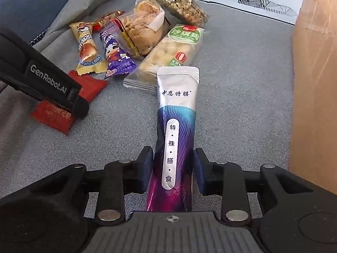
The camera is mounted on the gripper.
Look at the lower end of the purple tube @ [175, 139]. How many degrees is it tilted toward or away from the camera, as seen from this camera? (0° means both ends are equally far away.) 29 degrees toward
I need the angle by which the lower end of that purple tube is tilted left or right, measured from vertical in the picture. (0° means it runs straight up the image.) 6 degrees left
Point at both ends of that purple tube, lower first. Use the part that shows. [167, 212] and [181, 66]
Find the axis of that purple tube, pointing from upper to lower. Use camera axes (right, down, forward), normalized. [-0.10, 0.87, -0.48]
